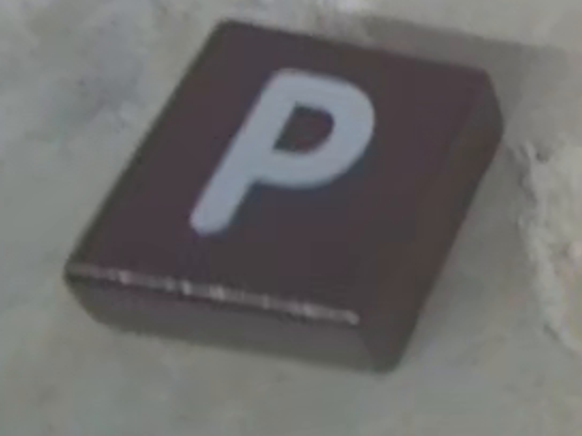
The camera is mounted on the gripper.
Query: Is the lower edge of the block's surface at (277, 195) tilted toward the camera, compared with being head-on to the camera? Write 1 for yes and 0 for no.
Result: 1
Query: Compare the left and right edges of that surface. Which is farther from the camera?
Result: The left edge
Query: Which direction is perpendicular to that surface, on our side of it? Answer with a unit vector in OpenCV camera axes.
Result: [-0.24, -0.43, -0.87]
